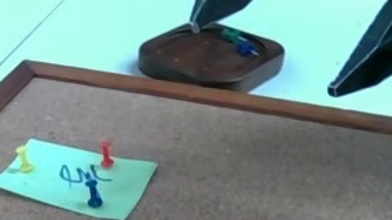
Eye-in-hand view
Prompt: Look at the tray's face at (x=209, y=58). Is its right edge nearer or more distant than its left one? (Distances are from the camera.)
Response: More distant.

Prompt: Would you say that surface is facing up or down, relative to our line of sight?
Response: Up.

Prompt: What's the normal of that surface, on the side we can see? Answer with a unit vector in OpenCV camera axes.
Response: x=0.10, y=-0.89, z=-0.44

